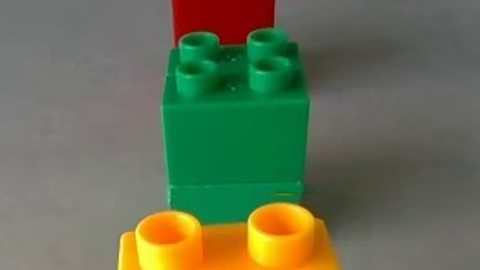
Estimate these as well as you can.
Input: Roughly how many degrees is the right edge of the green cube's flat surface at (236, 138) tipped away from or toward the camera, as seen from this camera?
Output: 5° away from the camera
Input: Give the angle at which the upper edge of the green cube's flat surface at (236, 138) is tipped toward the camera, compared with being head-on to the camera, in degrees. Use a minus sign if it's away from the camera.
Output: 29
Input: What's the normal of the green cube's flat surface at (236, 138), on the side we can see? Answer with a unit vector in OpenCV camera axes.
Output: x=0.08, y=0.48, z=-0.87
